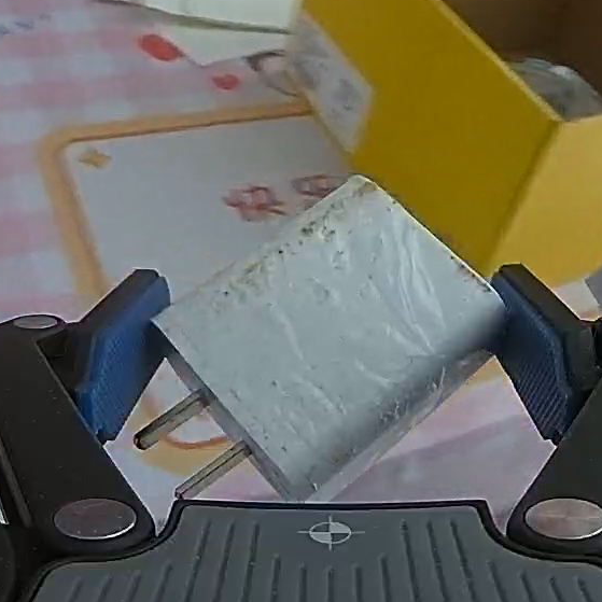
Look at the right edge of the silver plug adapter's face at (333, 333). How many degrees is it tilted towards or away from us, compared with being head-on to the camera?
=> Away by 3 deg
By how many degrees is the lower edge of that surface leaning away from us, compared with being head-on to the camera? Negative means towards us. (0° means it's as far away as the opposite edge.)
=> -19
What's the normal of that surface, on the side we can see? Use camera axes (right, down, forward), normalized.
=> (0.01, -0.36, -0.93)
